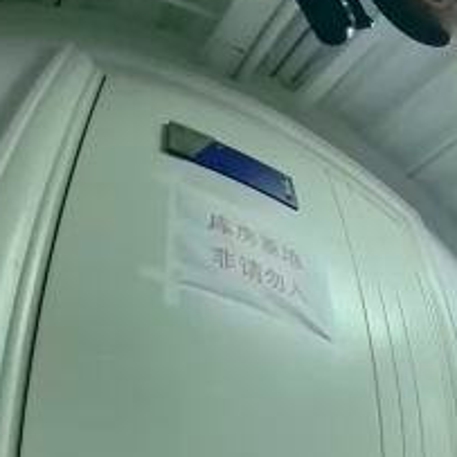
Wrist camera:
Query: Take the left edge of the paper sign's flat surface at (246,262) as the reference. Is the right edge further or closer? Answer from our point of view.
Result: further
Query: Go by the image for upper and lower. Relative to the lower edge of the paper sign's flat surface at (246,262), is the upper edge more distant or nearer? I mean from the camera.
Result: more distant
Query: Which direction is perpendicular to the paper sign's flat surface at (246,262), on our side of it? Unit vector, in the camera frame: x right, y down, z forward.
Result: [0.51, -0.66, -0.55]
